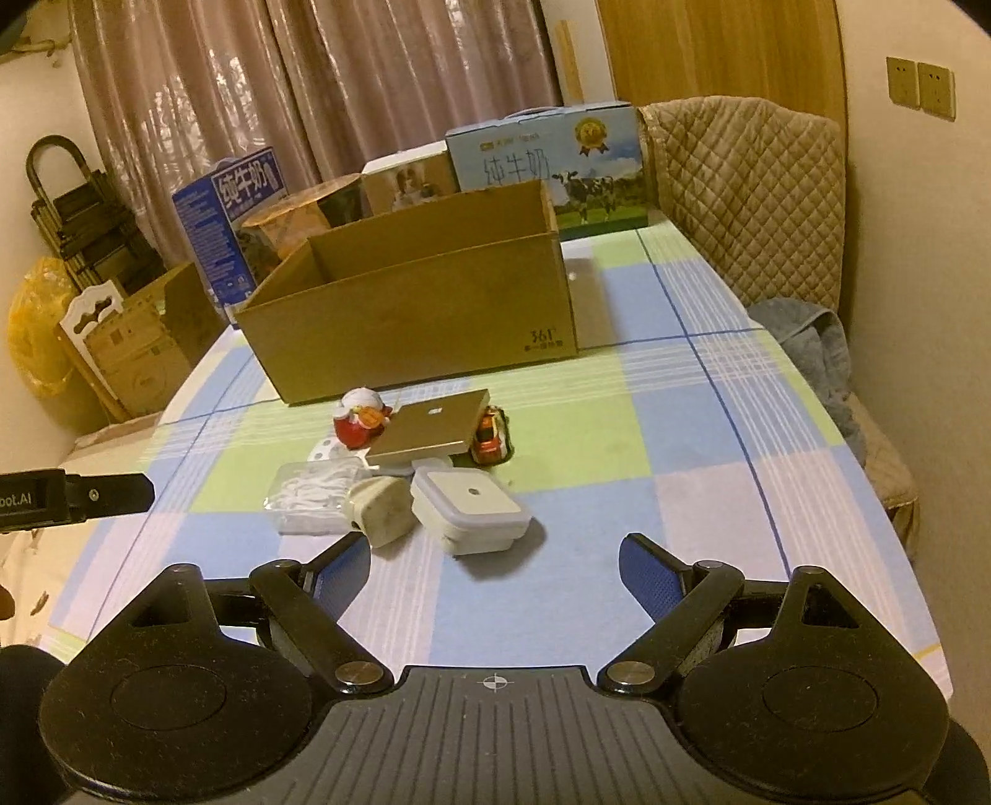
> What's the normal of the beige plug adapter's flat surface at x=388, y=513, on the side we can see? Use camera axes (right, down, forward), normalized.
(0.77, 0.04, -0.64)
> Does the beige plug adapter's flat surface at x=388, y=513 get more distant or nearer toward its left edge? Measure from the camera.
nearer
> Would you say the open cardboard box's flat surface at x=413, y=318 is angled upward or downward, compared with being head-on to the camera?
down
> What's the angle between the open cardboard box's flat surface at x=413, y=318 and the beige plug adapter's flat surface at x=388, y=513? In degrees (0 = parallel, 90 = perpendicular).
61°
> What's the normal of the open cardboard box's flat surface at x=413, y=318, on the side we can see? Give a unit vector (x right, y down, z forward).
(-0.04, 0.66, -0.75)
